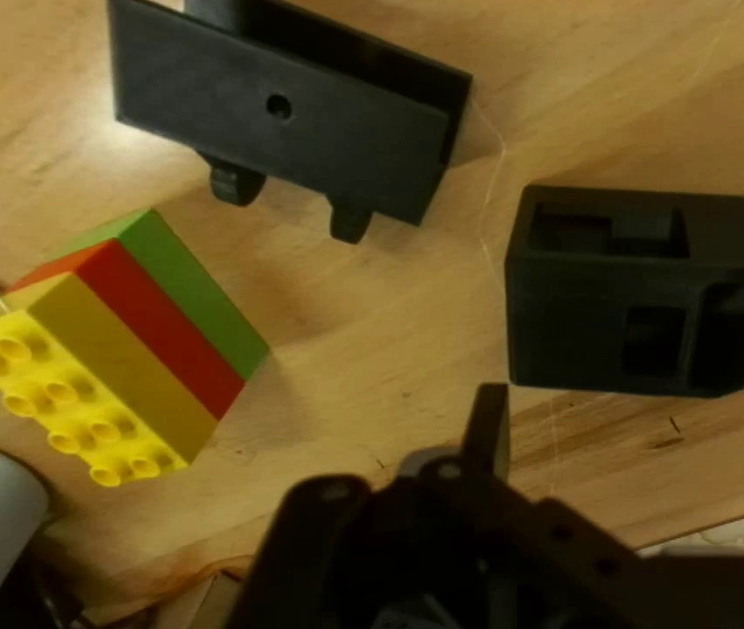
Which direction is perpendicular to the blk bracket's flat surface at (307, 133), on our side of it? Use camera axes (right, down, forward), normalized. (-0.26, 0.59, -0.77)
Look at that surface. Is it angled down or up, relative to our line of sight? down
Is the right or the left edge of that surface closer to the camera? the right edge
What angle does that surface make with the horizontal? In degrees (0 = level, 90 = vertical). 2 degrees
